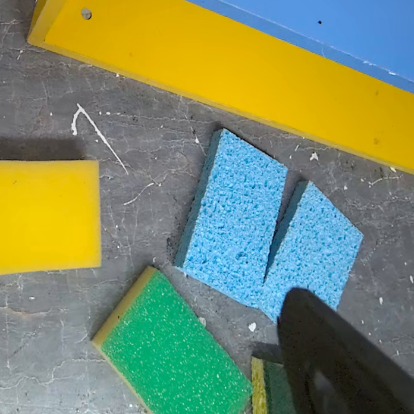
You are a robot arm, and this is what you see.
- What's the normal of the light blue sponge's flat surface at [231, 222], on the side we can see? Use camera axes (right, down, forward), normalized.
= (0.57, -0.02, -0.82)
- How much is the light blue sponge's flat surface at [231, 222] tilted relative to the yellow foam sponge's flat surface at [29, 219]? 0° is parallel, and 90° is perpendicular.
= 1°
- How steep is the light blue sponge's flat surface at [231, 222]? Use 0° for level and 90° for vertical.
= 0°
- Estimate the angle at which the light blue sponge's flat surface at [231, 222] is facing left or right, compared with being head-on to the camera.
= right by 38°
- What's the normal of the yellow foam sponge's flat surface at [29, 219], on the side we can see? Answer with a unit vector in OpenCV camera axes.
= (0.57, -0.01, -0.82)
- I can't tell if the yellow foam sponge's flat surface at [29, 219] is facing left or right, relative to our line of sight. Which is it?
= right
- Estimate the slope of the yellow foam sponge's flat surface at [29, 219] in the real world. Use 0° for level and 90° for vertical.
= 1°
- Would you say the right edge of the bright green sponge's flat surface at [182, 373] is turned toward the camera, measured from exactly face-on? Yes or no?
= no
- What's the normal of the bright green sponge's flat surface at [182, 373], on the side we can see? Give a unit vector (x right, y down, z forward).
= (0.57, -0.04, -0.82)
